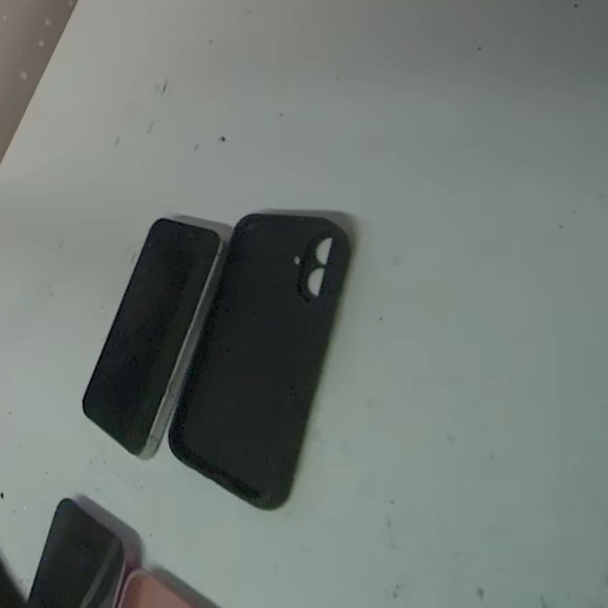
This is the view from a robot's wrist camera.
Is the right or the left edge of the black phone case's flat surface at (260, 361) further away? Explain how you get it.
Normal (right, down, forward): [-0.60, -0.38, -0.70]
Result: left
